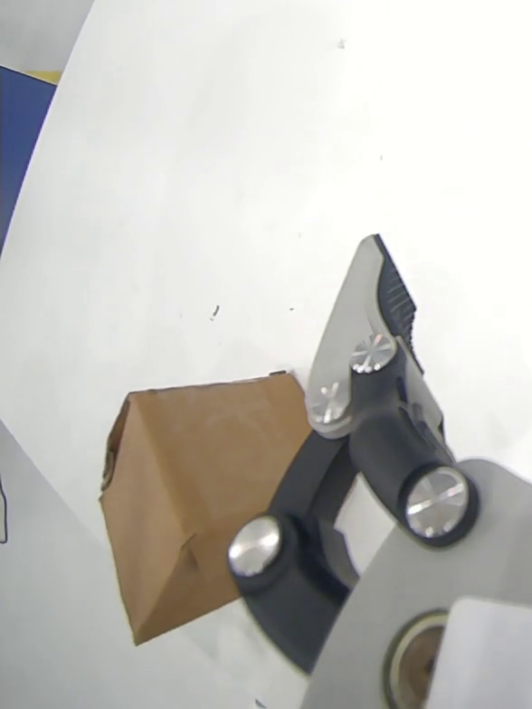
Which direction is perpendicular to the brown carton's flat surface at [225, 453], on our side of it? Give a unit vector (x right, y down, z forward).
(0.36, -0.69, -0.62)
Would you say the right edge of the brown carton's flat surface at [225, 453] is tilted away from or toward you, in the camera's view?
Away
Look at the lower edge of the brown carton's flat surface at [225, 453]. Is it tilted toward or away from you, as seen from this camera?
Toward
